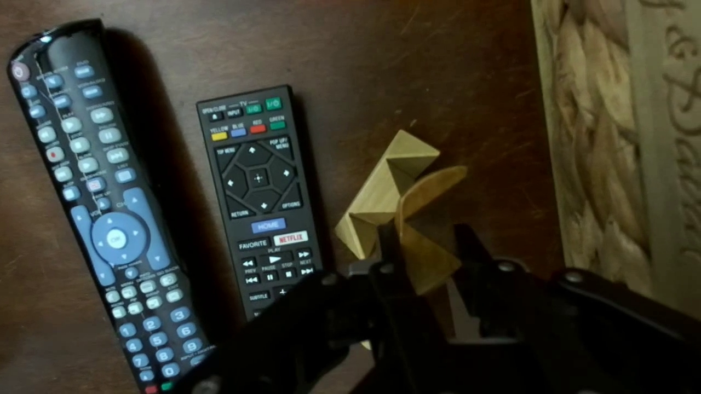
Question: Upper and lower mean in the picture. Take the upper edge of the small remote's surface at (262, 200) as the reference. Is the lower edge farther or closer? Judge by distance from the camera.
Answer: Farther

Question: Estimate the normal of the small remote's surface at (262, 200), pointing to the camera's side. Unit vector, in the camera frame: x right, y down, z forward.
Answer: (-0.02, 0.15, -0.99)

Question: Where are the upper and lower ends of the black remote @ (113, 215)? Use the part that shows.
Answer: (39, 23) and (178, 384)

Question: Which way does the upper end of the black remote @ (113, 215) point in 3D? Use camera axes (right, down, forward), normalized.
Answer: (-0.28, -0.95, -0.14)

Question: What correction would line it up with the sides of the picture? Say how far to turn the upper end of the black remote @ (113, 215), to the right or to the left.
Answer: Turn it right by 21°

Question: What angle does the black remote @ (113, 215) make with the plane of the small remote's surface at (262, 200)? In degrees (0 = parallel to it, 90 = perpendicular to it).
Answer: 0°

